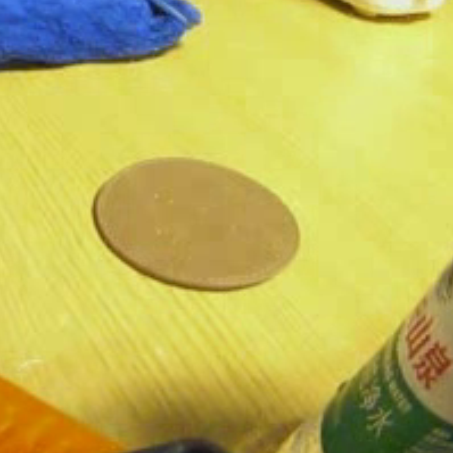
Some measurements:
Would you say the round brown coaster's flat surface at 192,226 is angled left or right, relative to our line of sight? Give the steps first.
Normal (right, down, forward): [0.32, -0.75, -0.58]
Result: Right
